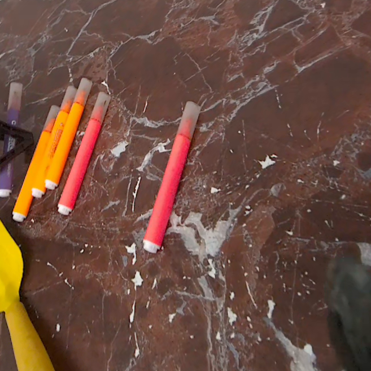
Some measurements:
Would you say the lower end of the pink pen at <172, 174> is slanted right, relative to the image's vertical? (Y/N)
N

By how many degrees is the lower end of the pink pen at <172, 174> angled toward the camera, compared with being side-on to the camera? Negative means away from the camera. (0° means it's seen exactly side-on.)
16

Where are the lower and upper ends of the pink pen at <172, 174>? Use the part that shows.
<149, 252> and <193, 102>

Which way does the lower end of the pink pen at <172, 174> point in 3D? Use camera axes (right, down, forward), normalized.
[-0.30, 0.92, -0.26]

